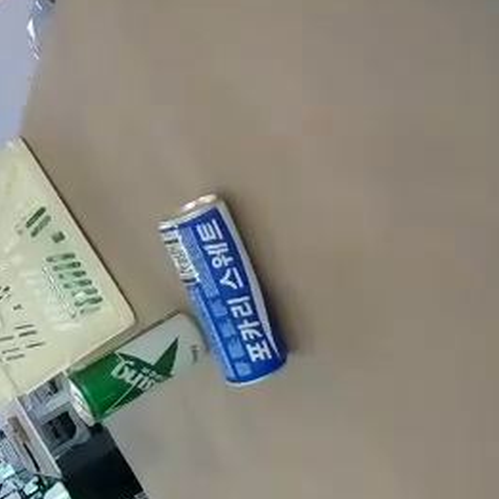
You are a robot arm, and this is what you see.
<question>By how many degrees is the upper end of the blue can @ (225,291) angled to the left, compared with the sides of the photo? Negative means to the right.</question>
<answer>22</answer>
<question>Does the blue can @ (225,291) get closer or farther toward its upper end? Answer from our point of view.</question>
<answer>closer</answer>
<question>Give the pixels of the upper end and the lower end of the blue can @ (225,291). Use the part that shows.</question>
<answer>(187,203) and (259,380)</answer>
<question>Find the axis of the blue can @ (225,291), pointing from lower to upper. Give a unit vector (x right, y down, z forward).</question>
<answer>x=-0.36, y=-0.91, z=-0.21</answer>
